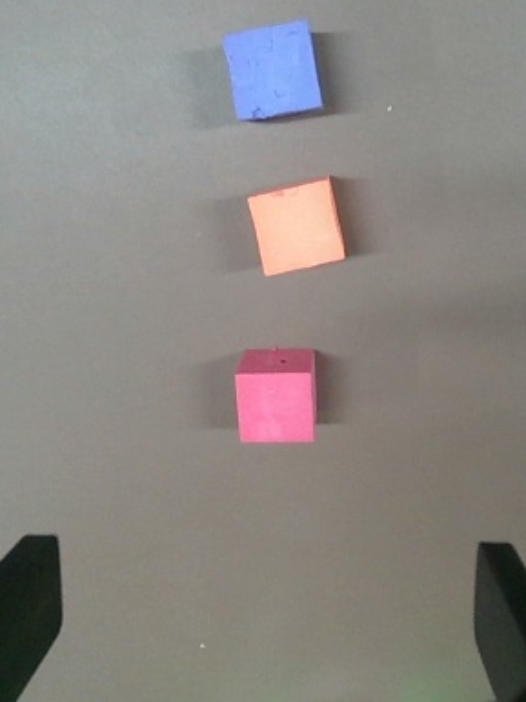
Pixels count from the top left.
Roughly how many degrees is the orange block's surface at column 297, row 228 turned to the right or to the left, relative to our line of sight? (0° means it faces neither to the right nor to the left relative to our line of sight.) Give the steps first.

Normal (right, down, forward): (-0.10, 0.29, -0.95)
Result: left by 3 degrees

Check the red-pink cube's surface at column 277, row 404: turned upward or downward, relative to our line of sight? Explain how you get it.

Normal (right, down, forward): (-0.11, 0.30, -0.95)
Result: down

